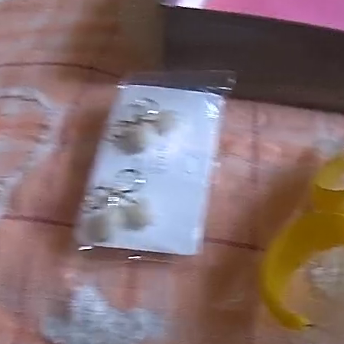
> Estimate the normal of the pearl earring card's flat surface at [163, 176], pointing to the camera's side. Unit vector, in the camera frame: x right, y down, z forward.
[0.08, -0.52, -0.85]
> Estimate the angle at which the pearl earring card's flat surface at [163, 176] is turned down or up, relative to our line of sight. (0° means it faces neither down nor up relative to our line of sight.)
up by 31°
